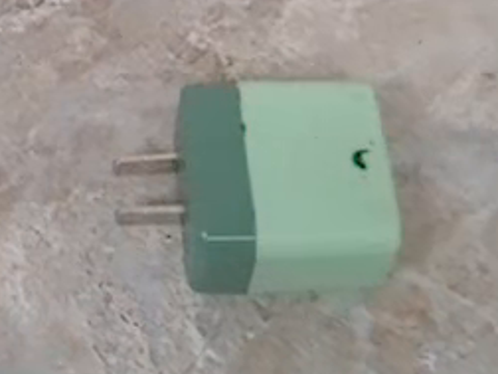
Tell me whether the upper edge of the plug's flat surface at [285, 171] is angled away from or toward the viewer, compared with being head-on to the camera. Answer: away from the viewer
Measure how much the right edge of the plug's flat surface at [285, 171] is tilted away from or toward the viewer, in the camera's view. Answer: away from the viewer by 10°
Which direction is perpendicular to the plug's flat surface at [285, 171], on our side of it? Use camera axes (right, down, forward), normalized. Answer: x=0.12, y=-0.48, z=-0.87
